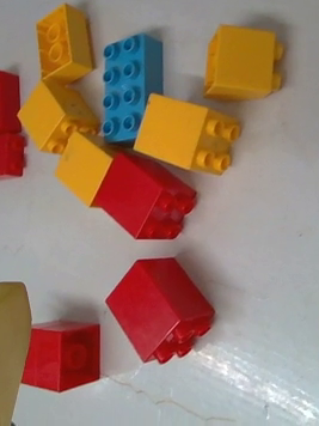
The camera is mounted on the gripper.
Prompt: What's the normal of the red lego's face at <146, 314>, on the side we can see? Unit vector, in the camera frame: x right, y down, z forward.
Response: (-0.62, -0.04, -0.79)

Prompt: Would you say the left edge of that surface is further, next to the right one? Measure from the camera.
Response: yes

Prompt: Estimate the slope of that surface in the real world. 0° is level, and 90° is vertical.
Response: 1°

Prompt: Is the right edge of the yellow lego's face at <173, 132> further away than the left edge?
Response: no

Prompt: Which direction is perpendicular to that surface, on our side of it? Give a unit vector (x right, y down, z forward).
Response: (-0.60, -0.04, -0.80)

